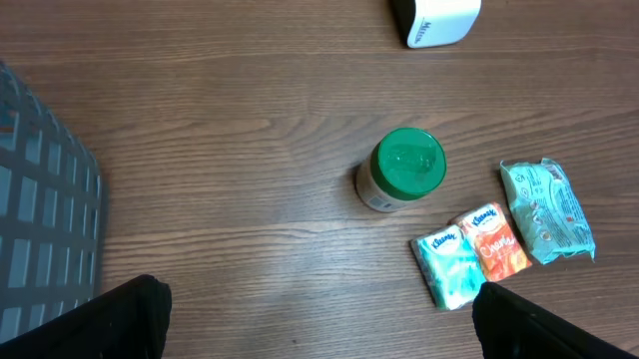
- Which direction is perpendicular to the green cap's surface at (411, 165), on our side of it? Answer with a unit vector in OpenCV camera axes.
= [0.13, -0.27, -0.95]
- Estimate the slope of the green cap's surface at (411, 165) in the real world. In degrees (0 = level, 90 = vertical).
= 1 degree.
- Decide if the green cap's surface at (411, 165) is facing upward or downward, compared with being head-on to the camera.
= Upward.
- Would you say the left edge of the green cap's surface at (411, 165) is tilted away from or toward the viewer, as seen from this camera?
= Toward the viewer.
